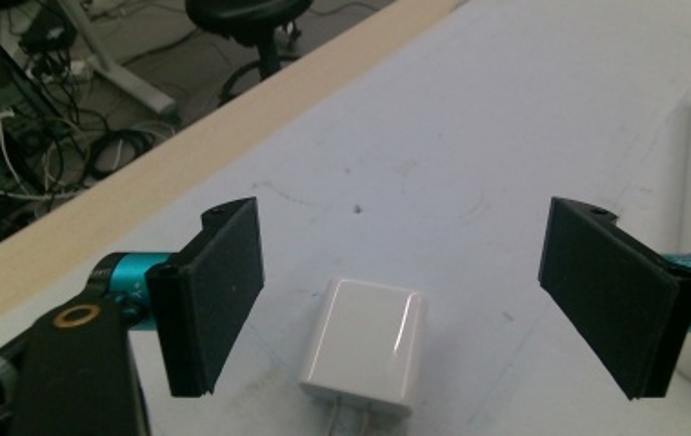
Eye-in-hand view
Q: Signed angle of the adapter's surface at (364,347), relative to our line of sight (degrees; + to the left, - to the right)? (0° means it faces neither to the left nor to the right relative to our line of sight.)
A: 3
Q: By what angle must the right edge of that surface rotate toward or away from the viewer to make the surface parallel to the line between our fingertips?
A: turn it away from the viewer by 3 degrees
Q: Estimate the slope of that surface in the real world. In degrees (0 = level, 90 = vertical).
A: 1 degree
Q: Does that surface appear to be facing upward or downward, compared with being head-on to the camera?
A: up
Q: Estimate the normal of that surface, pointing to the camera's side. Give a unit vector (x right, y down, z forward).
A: x=-0.09, y=-0.60, z=-0.80
